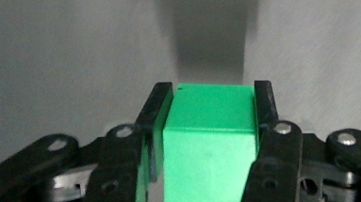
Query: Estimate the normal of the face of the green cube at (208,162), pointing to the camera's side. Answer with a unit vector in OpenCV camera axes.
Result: (-0.25, 0.42, -0.87)
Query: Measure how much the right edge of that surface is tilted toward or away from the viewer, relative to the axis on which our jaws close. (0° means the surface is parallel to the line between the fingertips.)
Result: toward the viewer by 6°
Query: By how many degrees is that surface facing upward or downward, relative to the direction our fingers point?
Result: downward by 2°
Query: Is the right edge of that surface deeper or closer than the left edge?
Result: closer
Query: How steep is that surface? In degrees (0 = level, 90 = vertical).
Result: 8°
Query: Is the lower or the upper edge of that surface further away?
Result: the lower edge
